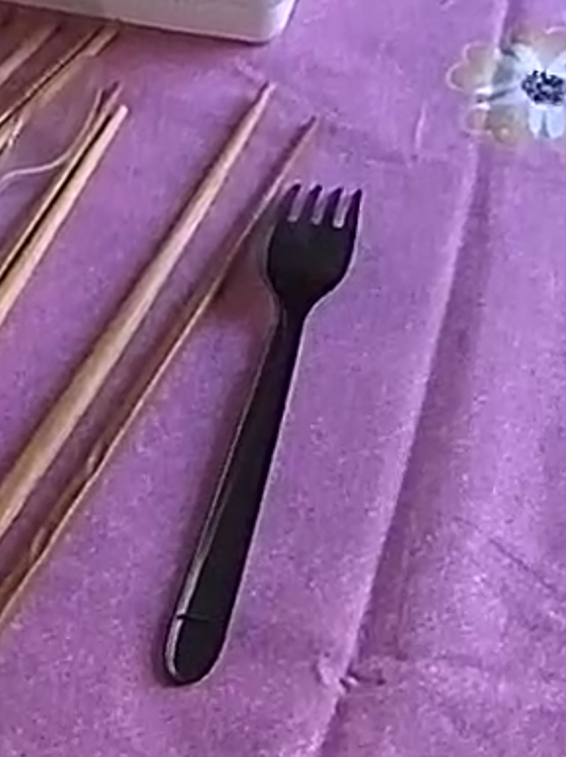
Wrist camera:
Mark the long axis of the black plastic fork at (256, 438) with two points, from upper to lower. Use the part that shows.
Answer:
(327, 184) and (177, 686)
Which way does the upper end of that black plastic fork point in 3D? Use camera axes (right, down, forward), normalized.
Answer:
[0.22, -0.84, 0.49]
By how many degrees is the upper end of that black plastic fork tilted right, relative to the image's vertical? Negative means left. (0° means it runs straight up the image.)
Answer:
17
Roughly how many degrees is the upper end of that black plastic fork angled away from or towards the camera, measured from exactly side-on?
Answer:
Away from the camera by 28 degrees
